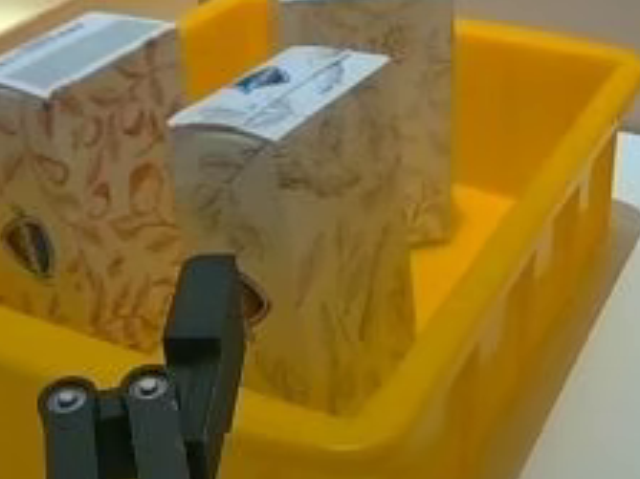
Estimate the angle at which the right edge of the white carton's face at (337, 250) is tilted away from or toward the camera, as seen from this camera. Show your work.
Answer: Normal (right, down, forward): x=0.84, y=0.17, z=-0.51
Result: 60° away
